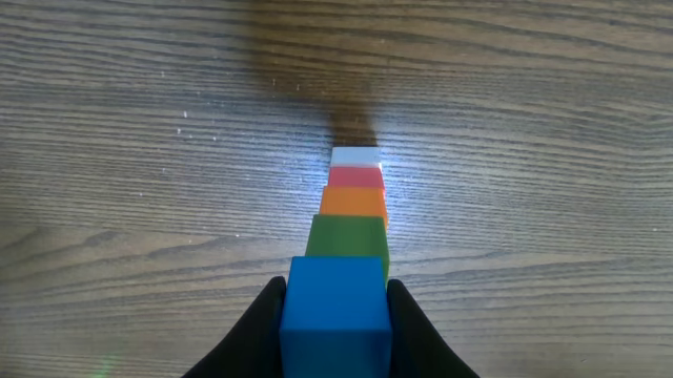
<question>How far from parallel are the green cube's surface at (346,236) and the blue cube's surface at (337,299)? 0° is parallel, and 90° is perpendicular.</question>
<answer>4°</answer>
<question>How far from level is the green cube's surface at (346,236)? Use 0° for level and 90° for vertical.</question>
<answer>78°</answer>
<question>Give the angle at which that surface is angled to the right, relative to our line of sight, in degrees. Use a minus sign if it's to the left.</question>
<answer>-1</answer>
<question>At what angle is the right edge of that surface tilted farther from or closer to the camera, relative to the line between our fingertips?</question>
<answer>3° closer</answer>
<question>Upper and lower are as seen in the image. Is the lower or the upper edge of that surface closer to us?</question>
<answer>lower</answer>
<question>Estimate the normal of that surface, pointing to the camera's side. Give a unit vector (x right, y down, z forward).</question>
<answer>[-0.03, -0.81, -0.58]</answer>
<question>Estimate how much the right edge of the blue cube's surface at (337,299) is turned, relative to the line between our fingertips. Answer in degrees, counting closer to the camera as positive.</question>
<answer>1</answer>
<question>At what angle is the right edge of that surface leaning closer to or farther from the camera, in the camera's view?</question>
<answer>0°</answer>
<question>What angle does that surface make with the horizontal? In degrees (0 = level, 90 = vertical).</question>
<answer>82°</answer>
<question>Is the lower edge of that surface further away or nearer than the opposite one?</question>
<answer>nearer</answer>
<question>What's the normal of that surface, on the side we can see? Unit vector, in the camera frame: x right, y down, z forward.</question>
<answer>[0.01, -0.85, -0.53]</answer>
